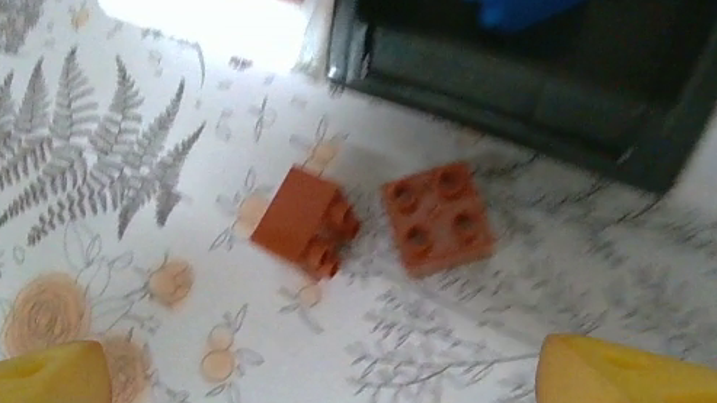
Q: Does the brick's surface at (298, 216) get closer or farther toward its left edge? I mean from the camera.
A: farther
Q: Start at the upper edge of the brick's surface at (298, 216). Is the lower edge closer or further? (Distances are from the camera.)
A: closer
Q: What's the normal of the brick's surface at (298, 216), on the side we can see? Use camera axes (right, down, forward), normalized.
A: (-0.18, -0.35, -0.92)
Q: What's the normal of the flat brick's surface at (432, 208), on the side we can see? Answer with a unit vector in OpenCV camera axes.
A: (-0.18, -0.27, -0.95)
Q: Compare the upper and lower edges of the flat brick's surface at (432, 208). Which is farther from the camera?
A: the upper edge
